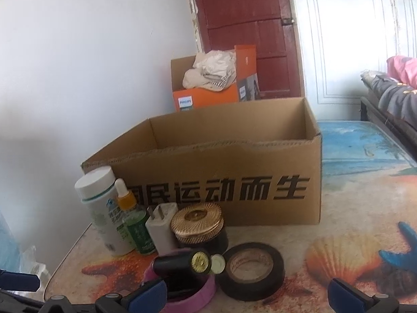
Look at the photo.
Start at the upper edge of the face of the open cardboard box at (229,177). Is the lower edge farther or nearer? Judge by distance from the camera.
farther
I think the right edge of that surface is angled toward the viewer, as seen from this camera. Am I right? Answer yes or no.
yes
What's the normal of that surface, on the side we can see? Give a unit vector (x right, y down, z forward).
[-0.26, 0.45, -0.86]
